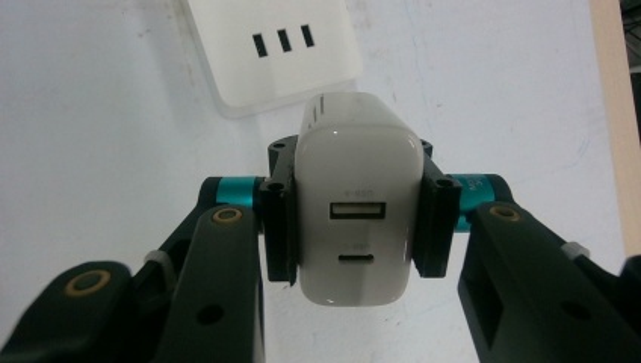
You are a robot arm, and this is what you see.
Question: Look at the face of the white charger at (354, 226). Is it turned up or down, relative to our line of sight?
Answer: Down

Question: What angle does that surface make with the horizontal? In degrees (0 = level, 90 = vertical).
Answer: 29°

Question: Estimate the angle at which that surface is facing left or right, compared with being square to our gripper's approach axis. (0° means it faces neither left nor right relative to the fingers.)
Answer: 0°

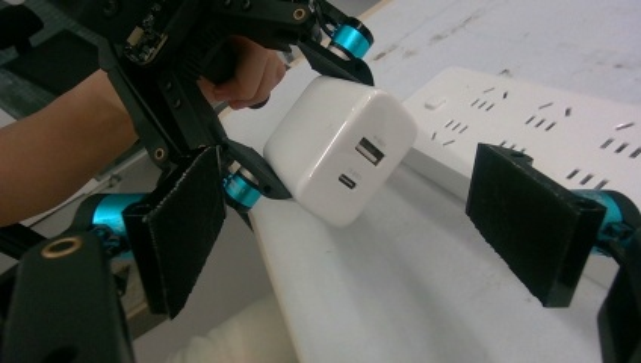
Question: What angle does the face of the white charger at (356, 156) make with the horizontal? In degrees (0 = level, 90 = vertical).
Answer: 77°

